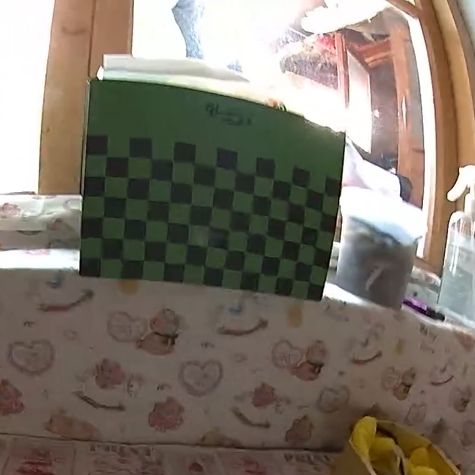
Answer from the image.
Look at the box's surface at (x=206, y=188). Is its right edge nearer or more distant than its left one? more distant
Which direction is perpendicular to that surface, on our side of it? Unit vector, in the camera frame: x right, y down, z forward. (0.33, 0.13, -0.94)
